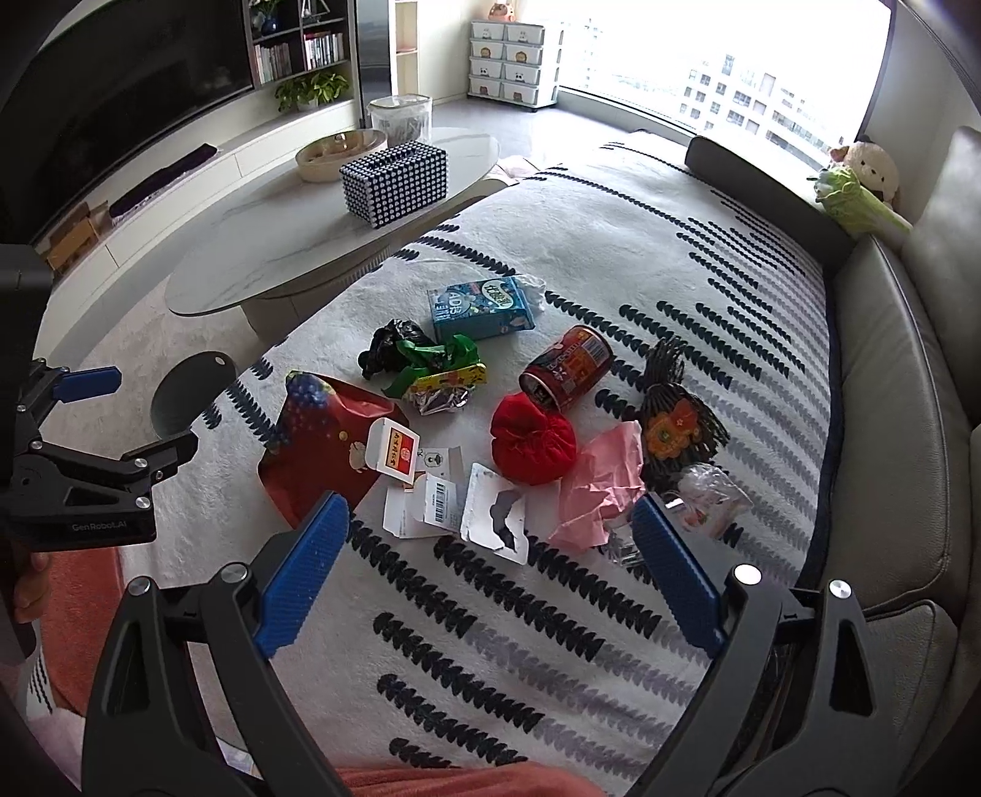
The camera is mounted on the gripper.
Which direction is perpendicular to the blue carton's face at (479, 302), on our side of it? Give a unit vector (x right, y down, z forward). x=0.00, y=-0.58, z=-0.82
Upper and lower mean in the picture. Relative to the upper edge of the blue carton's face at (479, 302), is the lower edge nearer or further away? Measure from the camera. Nearer.
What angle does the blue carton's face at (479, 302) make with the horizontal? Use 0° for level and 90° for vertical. 5°.
